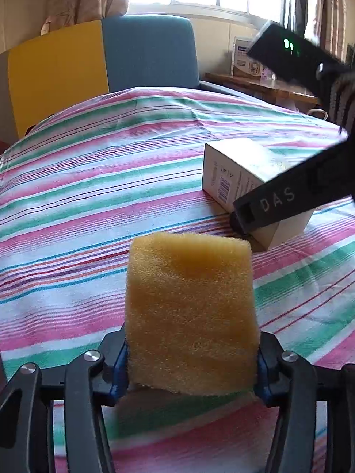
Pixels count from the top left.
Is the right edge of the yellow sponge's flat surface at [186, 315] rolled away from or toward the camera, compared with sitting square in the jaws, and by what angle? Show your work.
Normal (right, down, forward): [-0.09, -0.30, -0.95]
Line between the fingertips: [1.00, 0.01, -0.04]
Result: toward the camera by 3°
